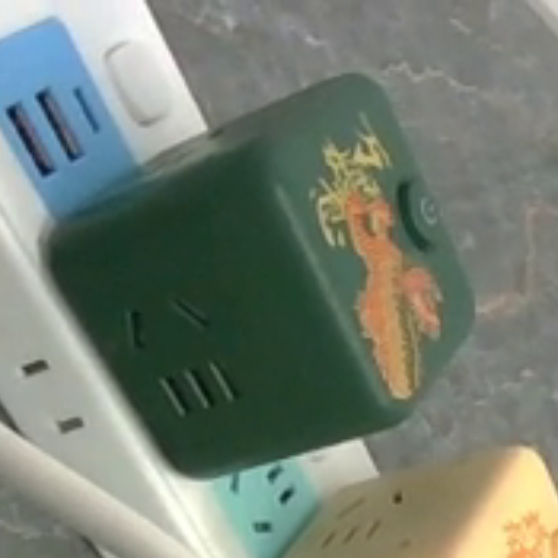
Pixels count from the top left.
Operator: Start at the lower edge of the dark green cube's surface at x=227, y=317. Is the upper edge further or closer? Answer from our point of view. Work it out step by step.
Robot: Normal (right, down, forward): (-0.45, 0.37, -0.81)
Result: Closer
